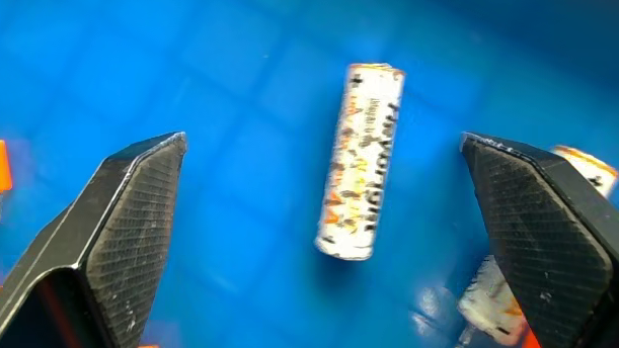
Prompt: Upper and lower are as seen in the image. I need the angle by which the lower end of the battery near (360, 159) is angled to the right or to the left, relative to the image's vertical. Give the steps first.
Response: Ends: lower (339, 258); upper (380, 63)
Result: 12 degrees to the left.

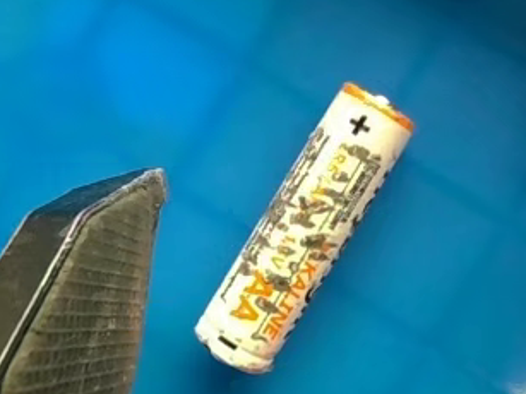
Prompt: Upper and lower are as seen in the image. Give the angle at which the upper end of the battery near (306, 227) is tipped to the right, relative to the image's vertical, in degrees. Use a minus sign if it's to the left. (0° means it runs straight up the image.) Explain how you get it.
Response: Ends: upper (386, 99); lower (222, 361)
Result: 32

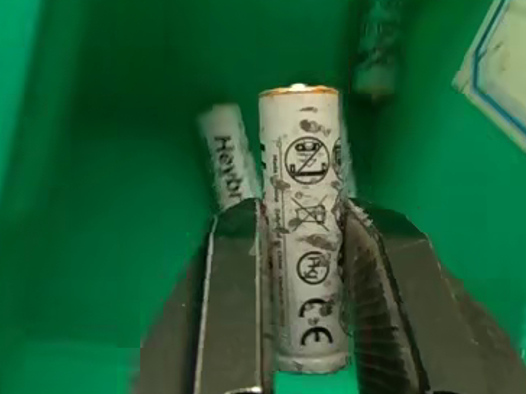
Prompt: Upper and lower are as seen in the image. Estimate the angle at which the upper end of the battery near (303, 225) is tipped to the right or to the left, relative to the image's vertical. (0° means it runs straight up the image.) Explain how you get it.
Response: Ends: upper (297, 85); lower (309, 373)
Result: 2 degrees to the left.

